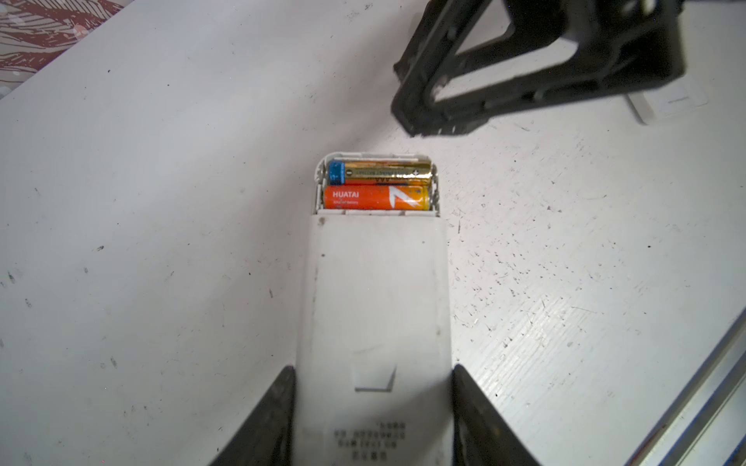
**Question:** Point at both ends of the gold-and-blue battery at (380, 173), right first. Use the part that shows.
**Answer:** (433, 173) and (327, 172)

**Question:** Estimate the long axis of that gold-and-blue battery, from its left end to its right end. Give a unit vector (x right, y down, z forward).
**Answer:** x=1.00, y=0.02, z=-0.02

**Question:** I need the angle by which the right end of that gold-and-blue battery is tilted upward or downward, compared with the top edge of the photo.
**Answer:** Downward by 1 degree.

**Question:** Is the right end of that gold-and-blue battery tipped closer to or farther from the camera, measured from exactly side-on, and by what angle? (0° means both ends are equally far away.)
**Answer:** 0 degrees.

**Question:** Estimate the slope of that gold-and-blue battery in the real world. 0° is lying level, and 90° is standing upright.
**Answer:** 3 degrees.

